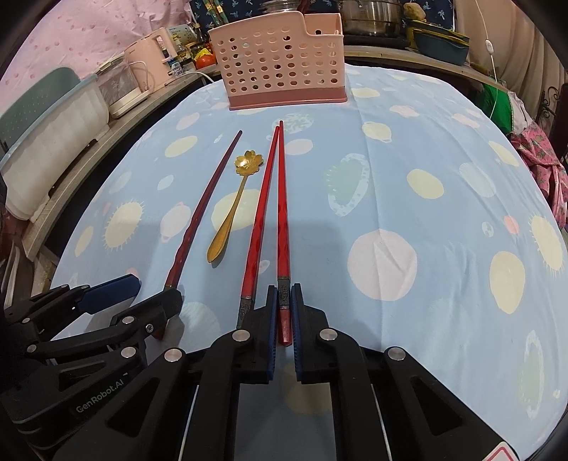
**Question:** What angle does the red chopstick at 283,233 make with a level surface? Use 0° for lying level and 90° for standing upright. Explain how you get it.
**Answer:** Ends: lower 285,345; upper 281,120
Axis, upper to lower (right, down, forward): x=0.02, y=0.79, z=-0.61
Up: x=-0.18, y=-0.58, z=-0.80
Result: 2°

